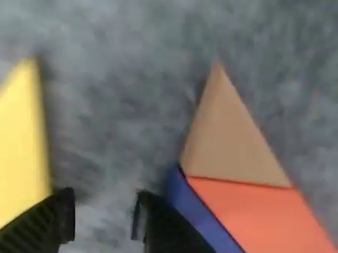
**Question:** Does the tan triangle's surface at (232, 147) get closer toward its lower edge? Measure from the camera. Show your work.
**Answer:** Normal (right, down, forward): [0.16, 0.39, -0.91]
Result: no

